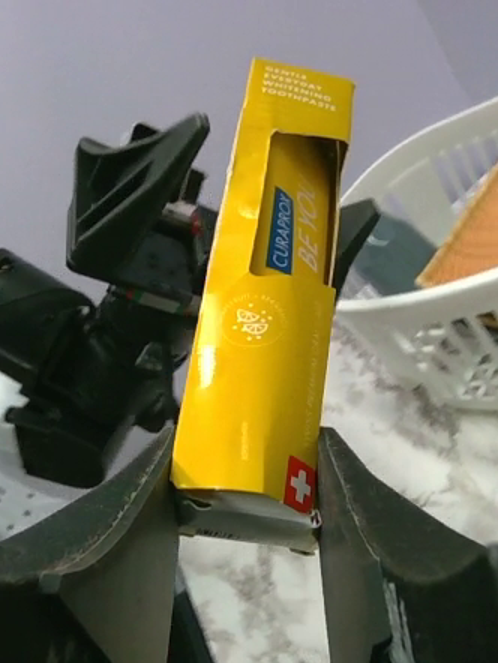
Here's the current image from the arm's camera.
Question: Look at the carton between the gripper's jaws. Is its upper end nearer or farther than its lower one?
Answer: Farther.

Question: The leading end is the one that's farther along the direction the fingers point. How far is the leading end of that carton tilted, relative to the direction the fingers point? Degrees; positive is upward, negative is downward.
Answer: 10

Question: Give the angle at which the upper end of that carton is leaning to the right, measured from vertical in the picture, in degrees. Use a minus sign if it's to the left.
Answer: 8

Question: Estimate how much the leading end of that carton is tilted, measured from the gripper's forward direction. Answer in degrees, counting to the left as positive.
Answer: -7

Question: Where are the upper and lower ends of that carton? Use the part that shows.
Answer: column 300, row 64 and column 234, row 544

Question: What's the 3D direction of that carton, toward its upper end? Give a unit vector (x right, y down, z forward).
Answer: [0.13, -0.84, 0.53]

